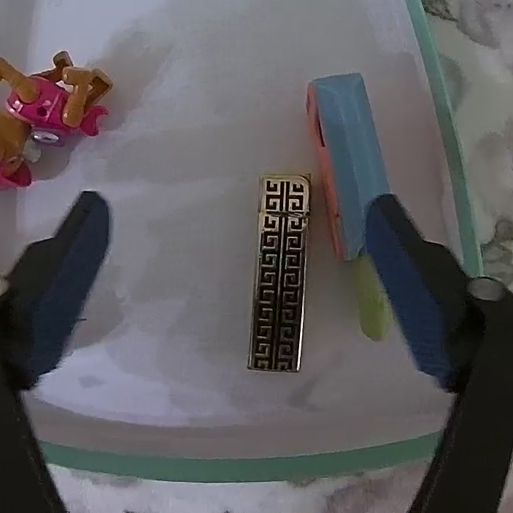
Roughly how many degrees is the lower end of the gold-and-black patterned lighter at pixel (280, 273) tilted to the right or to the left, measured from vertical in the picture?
3° left
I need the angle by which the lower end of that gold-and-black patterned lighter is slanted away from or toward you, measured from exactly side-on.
3° away
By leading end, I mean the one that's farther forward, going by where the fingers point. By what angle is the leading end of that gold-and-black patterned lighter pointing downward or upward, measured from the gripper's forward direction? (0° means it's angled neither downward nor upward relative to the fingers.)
54° up
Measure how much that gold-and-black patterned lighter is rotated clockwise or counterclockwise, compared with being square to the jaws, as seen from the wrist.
4° CW
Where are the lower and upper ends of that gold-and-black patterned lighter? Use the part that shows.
(274, 371) and (285, 175)
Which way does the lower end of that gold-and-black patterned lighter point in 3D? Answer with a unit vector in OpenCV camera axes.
(-0.05, 1.00, 0.02)
